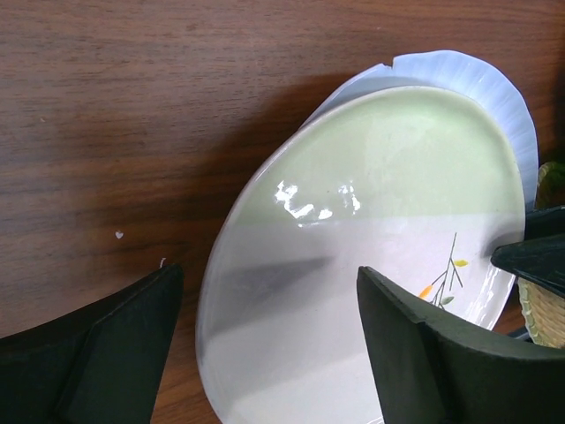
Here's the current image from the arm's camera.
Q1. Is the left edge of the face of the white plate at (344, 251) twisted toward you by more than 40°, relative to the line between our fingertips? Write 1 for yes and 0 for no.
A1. 0

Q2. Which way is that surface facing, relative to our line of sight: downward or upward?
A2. Down

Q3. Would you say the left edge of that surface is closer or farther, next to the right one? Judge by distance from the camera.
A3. Closer

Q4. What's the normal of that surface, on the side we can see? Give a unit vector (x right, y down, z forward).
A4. (0.43, 0.25, -0.87)

